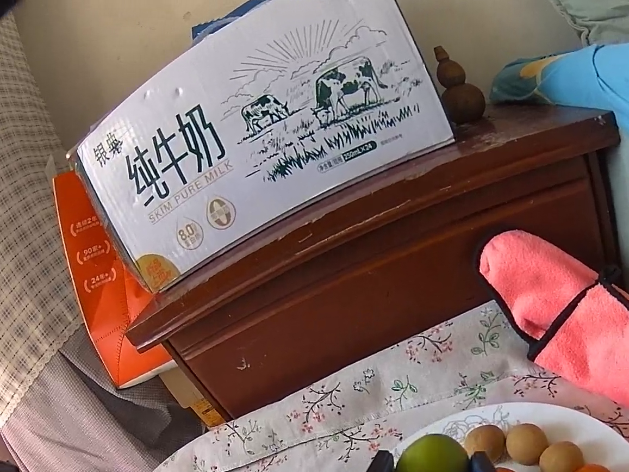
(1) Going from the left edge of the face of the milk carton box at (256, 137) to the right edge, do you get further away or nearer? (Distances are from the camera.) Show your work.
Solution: Normal (right, down, forward): [-0.14, 0.25, -0.96]
Result: nearer
